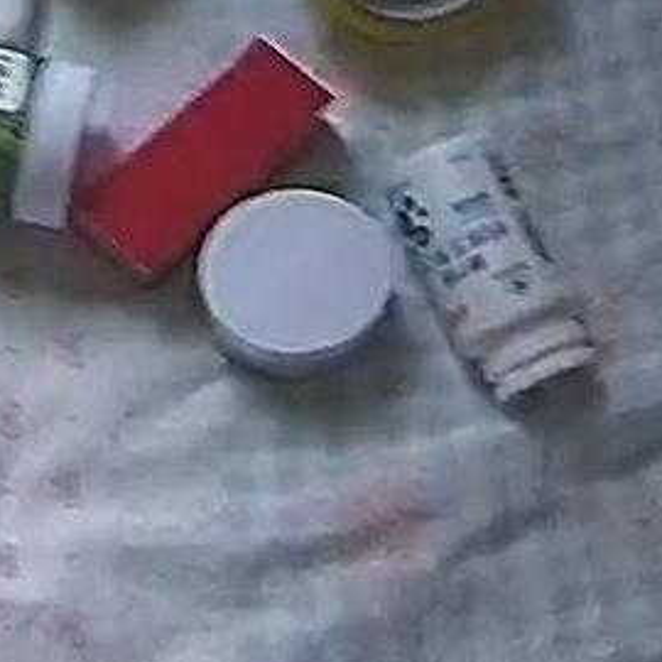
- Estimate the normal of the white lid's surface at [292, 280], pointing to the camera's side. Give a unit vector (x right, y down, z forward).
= x=0.04, y=-0.26, z=-0.97
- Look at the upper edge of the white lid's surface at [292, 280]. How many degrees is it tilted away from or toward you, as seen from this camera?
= away from me by 17°
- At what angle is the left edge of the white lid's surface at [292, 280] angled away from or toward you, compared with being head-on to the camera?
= toward me by 1°
